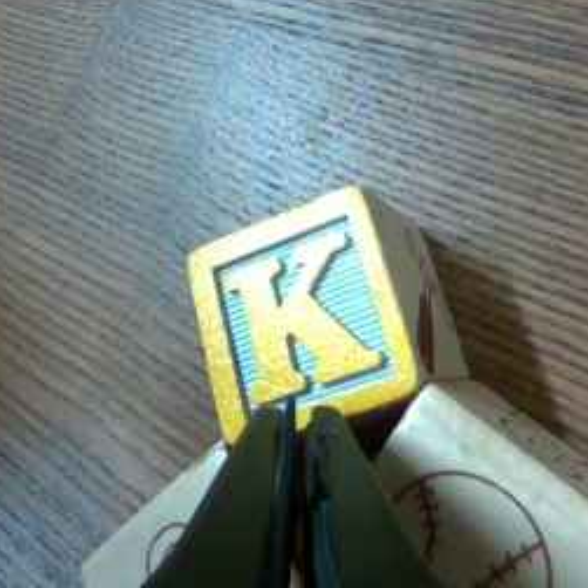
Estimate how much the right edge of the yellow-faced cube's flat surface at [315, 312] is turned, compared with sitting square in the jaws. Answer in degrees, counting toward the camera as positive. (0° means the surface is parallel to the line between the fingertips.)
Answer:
24
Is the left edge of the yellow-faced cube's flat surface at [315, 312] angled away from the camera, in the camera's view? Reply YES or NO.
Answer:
YES
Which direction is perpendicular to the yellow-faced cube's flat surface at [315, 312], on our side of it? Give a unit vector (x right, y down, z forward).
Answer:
[-0.42, -0.11, -0.90]
